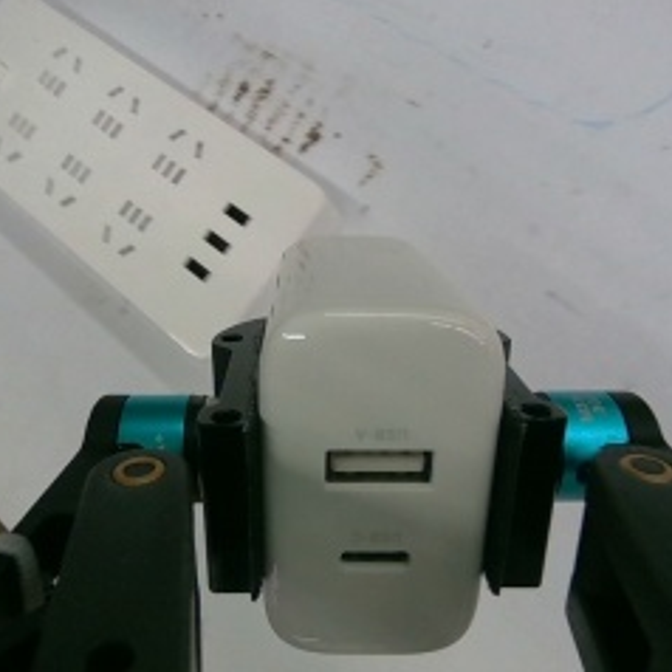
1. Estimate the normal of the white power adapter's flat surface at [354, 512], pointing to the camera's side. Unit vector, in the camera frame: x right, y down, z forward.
[0.05, 0.31, -0.95]
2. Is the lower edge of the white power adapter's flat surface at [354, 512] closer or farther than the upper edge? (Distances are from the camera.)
farther
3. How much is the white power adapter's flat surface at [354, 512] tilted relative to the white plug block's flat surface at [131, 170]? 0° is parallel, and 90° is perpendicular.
31°
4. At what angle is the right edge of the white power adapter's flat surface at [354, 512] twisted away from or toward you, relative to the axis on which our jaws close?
1° toward me
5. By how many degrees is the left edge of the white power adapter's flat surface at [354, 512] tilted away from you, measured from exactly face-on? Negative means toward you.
-5
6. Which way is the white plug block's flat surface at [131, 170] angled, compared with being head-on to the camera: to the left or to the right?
to the left
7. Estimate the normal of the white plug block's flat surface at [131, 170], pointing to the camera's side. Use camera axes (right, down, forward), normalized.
[-0.23, -0.14, -0.96]
